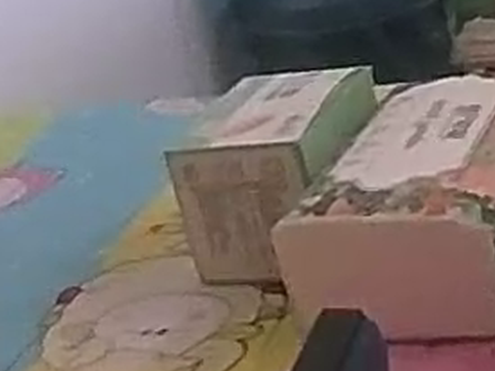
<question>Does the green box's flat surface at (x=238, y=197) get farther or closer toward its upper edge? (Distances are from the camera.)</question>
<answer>Closer</answer>
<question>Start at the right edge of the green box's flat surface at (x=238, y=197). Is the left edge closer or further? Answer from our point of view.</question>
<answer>Further</answer>
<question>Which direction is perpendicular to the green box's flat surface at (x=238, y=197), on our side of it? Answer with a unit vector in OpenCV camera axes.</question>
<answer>x=-0.39, y=0.43, z=-0.82</answer>
